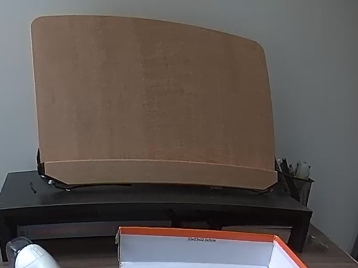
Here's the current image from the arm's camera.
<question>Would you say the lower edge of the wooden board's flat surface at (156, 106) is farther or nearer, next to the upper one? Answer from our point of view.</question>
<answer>nearer</answer>
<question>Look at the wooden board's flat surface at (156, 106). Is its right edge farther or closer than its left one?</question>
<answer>farther</answer>
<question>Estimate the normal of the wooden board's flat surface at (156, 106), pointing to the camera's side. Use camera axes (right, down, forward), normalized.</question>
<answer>[0.36, -0.12, -0.92]</answer>
